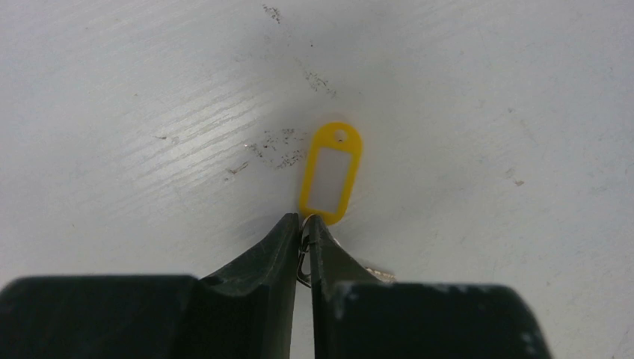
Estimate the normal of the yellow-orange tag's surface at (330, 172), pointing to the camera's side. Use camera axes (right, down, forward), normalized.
(0.10, 0.24, -0.97)
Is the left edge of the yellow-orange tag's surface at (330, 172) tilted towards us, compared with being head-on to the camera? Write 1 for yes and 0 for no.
1
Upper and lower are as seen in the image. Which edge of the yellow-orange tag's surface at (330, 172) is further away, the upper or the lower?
Lower
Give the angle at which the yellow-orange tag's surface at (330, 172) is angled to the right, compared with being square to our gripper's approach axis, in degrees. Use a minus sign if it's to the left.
8
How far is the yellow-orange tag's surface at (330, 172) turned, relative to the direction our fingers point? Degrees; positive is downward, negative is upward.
-36
